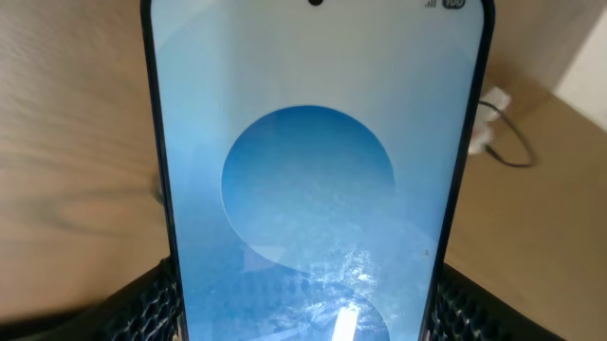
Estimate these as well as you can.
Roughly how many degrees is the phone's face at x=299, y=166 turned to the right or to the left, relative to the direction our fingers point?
Left by 3°.
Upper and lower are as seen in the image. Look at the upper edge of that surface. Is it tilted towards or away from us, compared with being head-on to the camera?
Towards.
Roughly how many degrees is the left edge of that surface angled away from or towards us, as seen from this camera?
Away by 4°.
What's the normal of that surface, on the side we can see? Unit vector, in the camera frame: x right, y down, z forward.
(-0.05, 0.34, -0.94)
